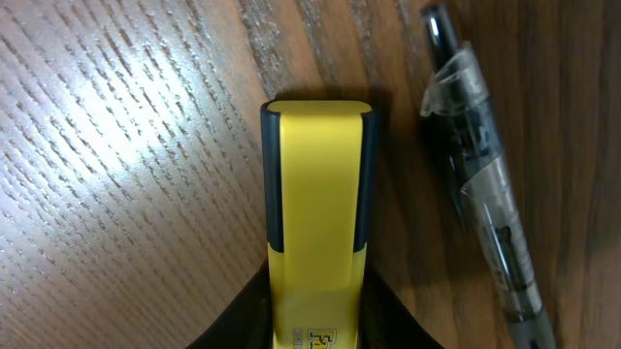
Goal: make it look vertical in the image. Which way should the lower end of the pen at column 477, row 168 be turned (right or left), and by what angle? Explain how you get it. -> Ends: lower column 536, row 348; upper column 423, row 8
Result: Turn it left by 18 degrees
